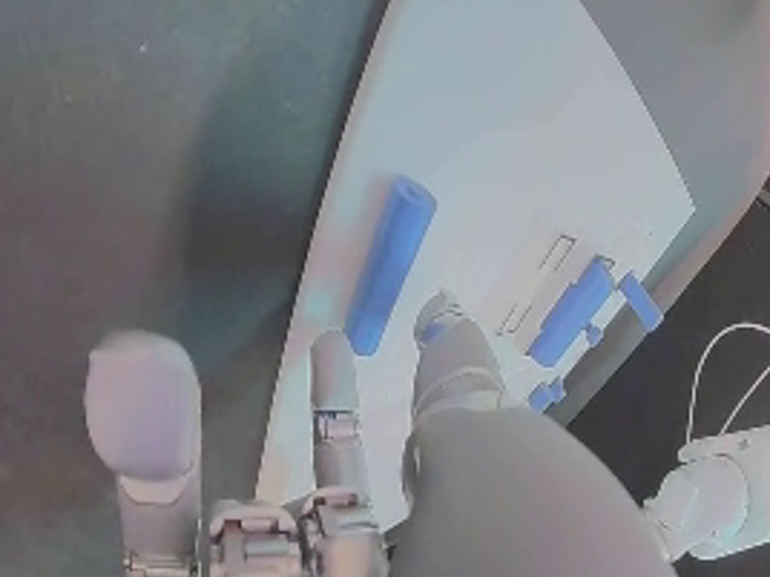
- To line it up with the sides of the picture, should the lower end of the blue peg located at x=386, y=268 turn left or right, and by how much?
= Turn it 21 degrees right.
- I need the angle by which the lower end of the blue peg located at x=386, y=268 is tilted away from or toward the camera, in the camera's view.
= 29 degrees away from the camera.
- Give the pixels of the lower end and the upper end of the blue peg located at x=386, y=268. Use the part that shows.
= x=355, y=352 and x=419, y=184
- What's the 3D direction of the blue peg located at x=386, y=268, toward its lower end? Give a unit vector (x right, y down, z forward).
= [-0.37, 0.79, 0.49]
